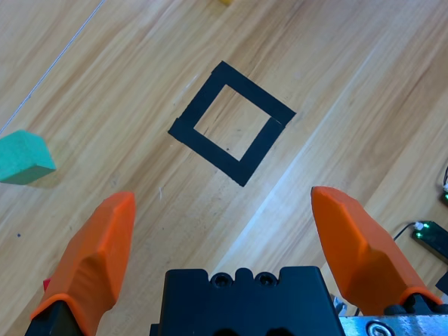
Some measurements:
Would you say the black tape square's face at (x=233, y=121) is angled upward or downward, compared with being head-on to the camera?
up
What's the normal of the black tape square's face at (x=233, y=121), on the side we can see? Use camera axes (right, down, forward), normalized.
(0.05, -0.12, -0.99)
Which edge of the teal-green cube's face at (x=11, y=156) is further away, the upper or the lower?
upper
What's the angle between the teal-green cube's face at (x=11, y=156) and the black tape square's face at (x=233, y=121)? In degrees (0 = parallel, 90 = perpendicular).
0°
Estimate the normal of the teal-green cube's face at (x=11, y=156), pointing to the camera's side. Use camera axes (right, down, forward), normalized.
(0.05, -0.12, -0.99)
